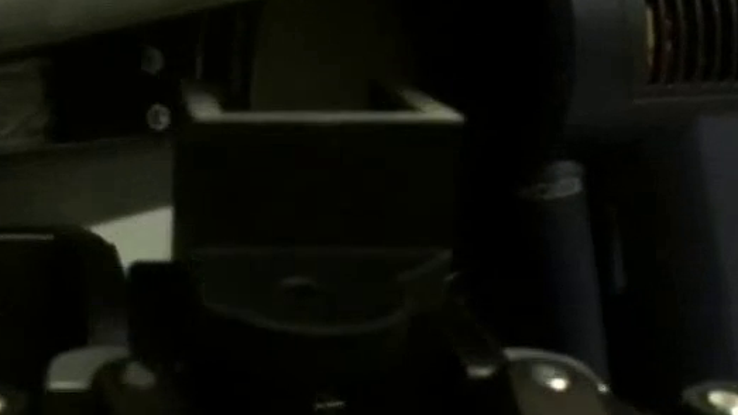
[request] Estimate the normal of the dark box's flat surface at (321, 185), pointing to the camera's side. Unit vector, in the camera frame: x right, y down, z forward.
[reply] (0.14, 0.21, -0.97)
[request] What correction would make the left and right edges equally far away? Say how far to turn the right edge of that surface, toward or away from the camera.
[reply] Turn it 6 deg toward the camera
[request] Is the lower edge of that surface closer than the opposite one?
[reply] No
